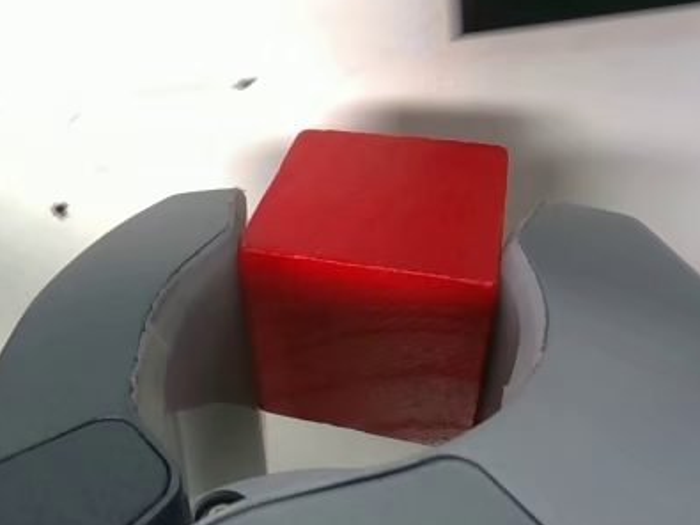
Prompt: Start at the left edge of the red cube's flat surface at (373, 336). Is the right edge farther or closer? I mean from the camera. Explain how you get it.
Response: Normal (right, down, forward): (-0.17, 0.57, -0.80)
Result: closer

